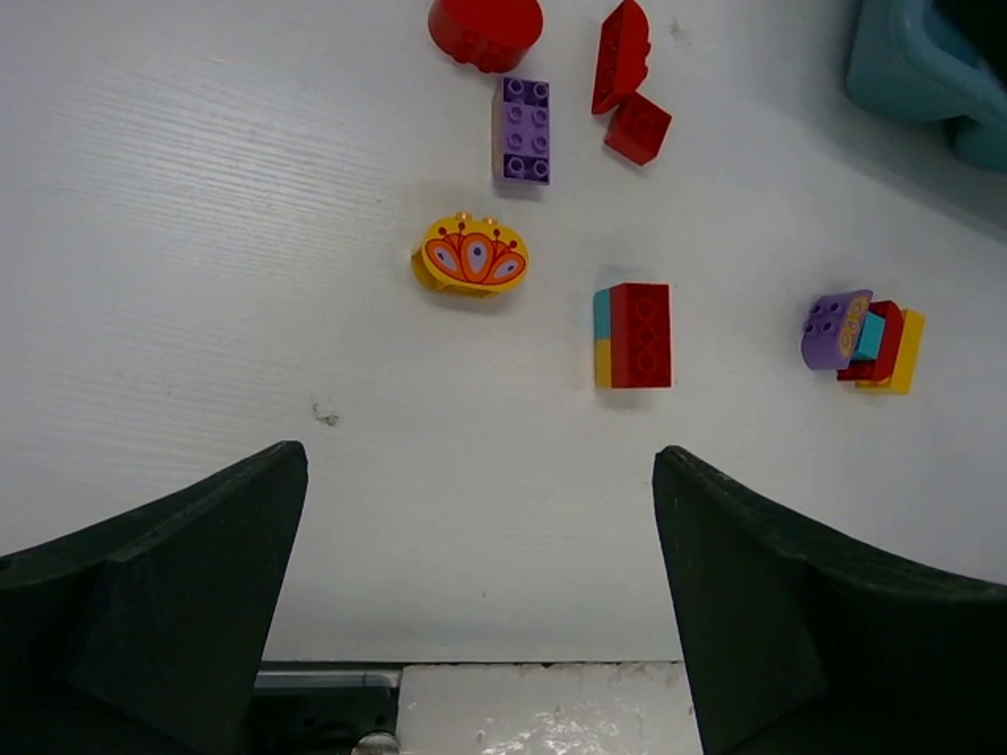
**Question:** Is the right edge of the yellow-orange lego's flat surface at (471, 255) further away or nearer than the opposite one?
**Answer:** further away

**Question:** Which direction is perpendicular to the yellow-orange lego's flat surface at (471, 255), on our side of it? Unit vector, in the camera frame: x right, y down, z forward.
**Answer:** x=0.33, y=0.00, z=-0.94

